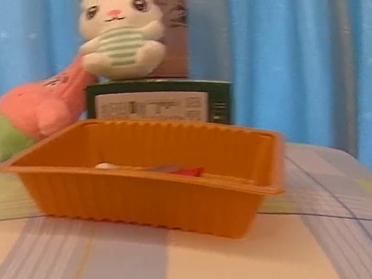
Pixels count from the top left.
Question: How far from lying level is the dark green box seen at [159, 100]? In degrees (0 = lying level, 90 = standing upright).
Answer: 1°.

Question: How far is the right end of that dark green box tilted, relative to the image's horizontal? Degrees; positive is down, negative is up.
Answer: 0

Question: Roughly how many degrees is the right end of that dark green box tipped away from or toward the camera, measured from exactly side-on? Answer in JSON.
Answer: {"direction": "away", "degrees": 2}

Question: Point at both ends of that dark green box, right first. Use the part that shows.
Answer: [231, 103] and [86, 102]

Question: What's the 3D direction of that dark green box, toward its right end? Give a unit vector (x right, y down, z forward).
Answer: x=1.00, y=0.02, z=0.09

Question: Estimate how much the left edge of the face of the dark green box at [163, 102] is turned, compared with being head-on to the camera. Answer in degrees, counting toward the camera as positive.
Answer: 2

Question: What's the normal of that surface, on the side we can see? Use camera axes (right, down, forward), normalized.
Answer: x=0.09, y=0.14, z=-0.99

